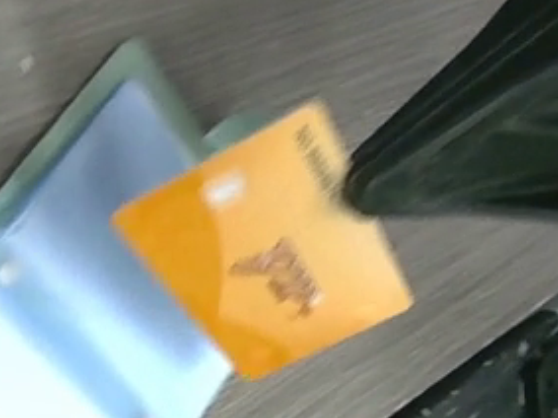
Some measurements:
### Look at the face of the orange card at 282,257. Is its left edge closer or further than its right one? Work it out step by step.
Normal (right, down, forward): x=0.37, y=0.38, z=-0.85
Result: Closer

